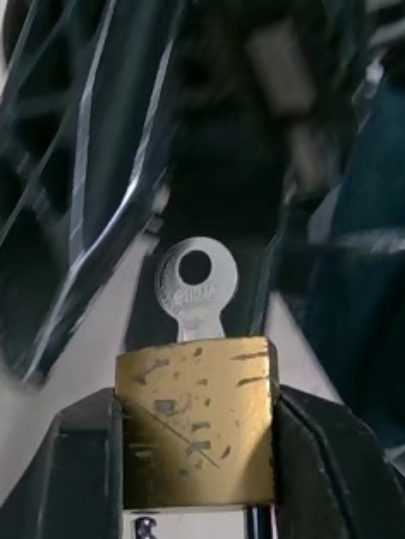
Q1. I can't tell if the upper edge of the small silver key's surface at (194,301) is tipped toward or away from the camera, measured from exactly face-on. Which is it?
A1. Away from the camera

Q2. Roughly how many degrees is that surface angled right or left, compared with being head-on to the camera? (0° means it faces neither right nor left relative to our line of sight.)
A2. 3 deg right

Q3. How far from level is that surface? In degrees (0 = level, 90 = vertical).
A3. 36 deg

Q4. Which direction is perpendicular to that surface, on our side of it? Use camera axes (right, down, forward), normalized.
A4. [0.06, -0.32, -0.95]

